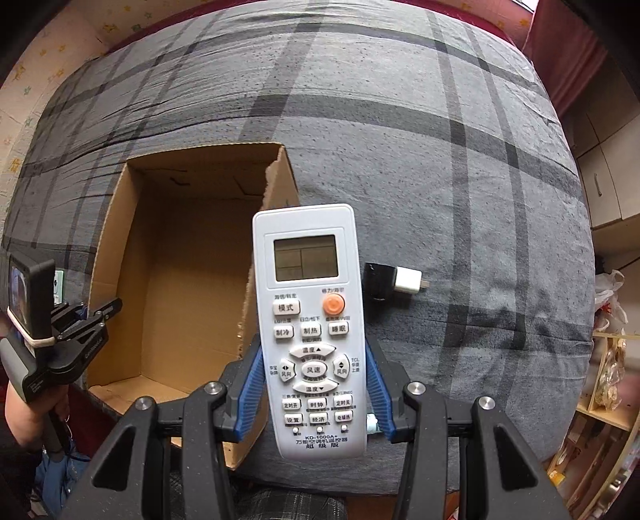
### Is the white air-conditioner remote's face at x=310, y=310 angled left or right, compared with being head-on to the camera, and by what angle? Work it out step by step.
Normal (right, down, forward): [-0.05, -0.10, -0.99]
Result: Left by 5°.

